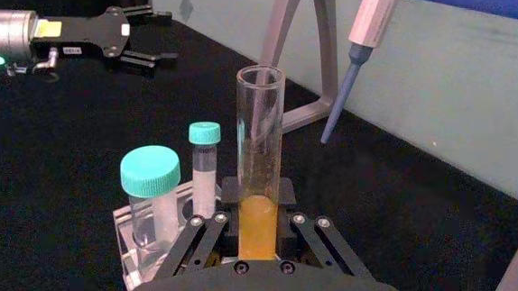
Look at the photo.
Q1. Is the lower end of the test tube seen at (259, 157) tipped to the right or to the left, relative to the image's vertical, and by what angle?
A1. 0 deg

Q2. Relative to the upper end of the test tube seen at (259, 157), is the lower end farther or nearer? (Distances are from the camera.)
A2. Farther

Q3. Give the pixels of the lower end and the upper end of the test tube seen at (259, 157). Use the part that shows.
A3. (258, 259) and (259, 65)

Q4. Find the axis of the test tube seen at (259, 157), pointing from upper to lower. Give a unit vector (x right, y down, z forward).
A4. (-0.01, 0.81, 0.58)

